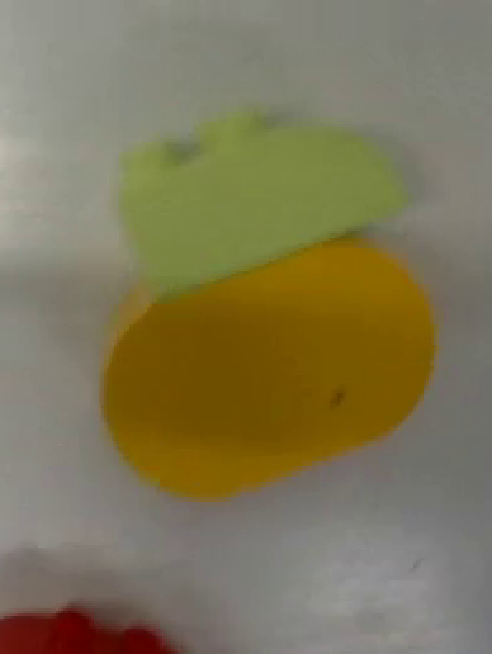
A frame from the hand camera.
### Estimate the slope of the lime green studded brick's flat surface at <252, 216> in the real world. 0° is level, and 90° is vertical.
2°

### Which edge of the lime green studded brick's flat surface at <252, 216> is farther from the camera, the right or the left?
right

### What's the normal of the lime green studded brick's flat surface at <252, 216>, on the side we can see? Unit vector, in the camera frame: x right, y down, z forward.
x=0.14, y=0.14, z=-0.98

